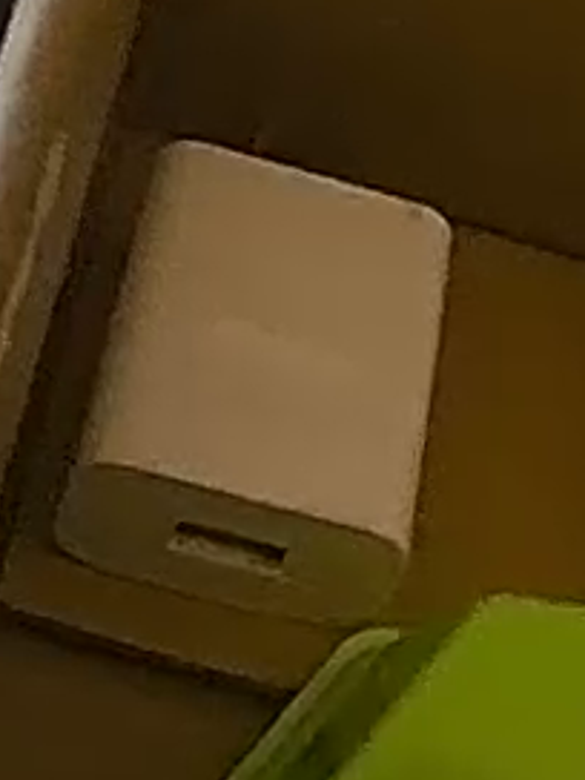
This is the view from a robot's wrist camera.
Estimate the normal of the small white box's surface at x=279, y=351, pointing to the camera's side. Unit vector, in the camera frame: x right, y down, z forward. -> (0.24, -0.55, -0.80)
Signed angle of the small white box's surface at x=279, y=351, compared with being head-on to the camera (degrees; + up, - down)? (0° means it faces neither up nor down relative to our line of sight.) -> 36
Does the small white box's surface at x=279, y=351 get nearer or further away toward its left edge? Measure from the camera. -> nearer
